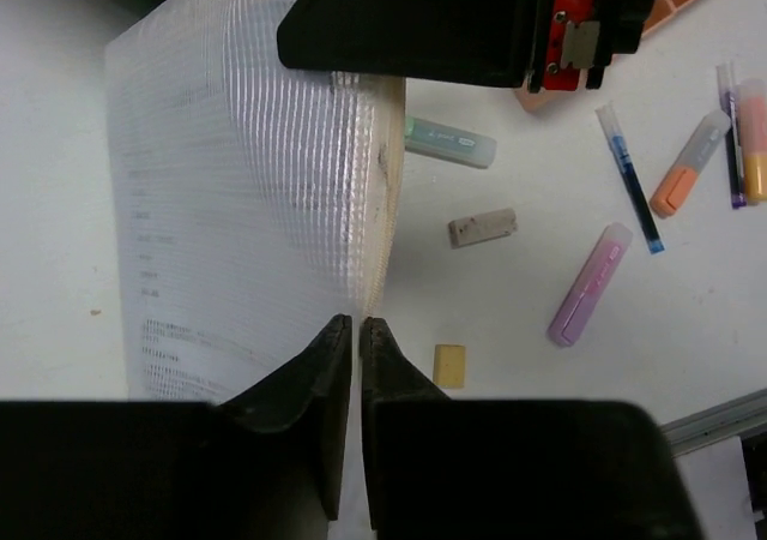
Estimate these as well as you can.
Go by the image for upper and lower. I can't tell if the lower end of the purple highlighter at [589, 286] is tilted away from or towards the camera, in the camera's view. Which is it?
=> Towards
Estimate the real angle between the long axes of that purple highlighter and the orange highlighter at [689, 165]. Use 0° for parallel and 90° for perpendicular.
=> 7°
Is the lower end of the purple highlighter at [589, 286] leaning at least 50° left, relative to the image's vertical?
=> No
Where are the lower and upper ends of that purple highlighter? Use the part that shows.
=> [558, 345] and [622, 225]
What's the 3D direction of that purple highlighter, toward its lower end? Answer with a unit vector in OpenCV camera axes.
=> (-0.52, 0.84, -0.17)
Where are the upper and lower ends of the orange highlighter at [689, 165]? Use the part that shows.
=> [723, 111] and [658, 215]
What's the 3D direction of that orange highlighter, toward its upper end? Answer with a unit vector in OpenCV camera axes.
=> (0.59, -0.77, 0.22)
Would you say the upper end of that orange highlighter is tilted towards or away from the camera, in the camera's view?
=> Away
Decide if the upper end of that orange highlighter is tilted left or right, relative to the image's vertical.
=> Right
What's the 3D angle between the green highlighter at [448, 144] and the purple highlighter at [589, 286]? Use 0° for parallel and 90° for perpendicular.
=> 68°
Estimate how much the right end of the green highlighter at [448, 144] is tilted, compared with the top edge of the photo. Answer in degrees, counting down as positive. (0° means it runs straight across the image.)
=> 15
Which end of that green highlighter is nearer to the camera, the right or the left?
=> Left
